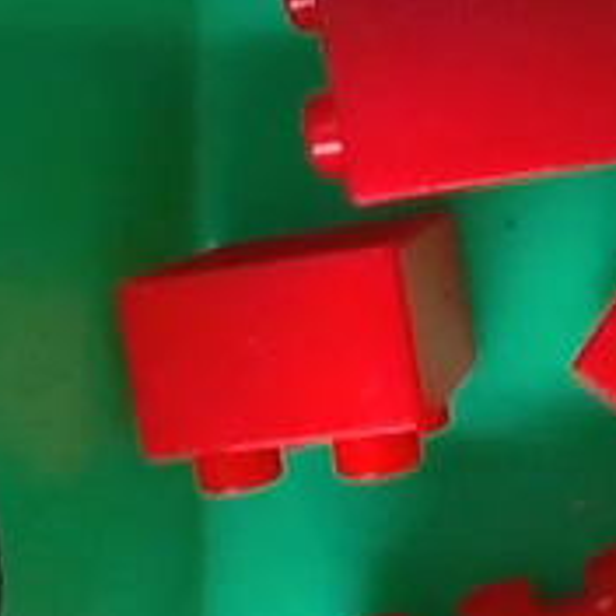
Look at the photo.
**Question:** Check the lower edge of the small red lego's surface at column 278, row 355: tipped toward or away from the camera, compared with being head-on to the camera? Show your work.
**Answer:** Normal (right, down, forward): x=-0.29, y=0.17, z=-0.94
Result: Away.

